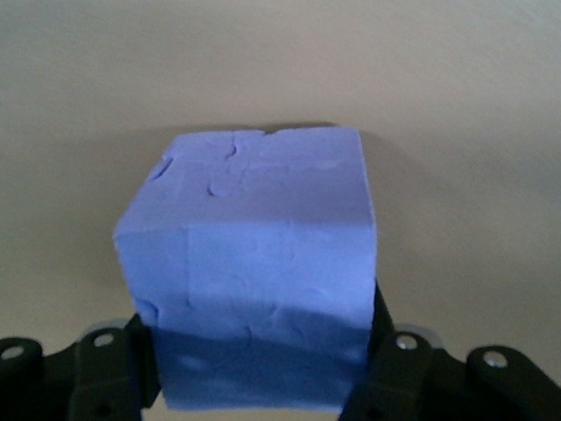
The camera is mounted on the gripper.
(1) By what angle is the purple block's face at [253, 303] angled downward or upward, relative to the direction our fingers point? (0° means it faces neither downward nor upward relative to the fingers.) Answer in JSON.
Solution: {"direction": "down", "degrees": 15}
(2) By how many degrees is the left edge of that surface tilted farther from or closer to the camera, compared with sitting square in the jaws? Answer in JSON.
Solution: {"direction": "farther", "degrees": 1}
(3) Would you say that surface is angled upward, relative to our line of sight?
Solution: No.
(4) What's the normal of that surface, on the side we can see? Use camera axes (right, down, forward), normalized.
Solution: (-0.06, 0.48, -0.87)
